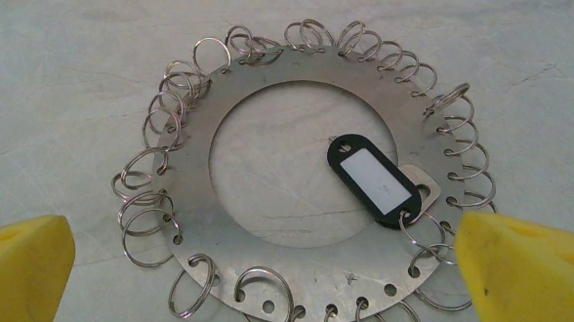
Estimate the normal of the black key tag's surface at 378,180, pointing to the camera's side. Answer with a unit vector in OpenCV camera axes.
x=-0.08, y=-0.51, z=-0.86
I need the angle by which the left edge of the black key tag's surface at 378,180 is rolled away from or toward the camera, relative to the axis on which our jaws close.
Away by 7°
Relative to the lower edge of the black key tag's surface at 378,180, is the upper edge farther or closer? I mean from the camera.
Farther
